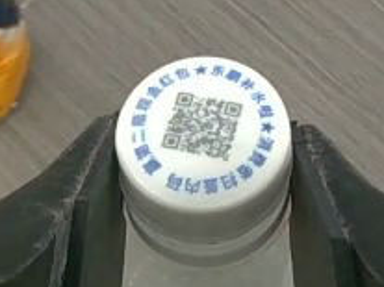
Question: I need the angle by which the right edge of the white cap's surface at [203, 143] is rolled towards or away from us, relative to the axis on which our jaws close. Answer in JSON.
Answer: {"direction": "towards", "degrees": 2}

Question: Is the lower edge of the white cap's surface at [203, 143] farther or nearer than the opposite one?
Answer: Nearer

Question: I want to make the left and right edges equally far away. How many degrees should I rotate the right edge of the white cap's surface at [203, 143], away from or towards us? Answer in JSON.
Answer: {"turn": "away", "degrees": 3}

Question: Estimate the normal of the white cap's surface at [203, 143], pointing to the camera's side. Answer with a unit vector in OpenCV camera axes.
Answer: x=-0.06, y=-0.44, z=-0.89

